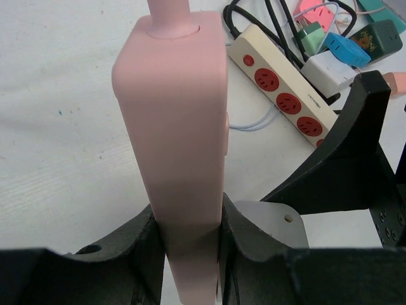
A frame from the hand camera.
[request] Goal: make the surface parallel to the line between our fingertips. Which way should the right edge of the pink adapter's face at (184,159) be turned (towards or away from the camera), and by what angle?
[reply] Turn it 1° towards the camera.
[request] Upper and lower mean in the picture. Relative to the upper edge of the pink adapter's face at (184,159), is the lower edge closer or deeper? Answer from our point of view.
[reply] Deeper.
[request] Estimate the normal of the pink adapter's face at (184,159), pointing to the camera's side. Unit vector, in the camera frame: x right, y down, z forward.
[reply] (0.02, 0.68, -0.73)
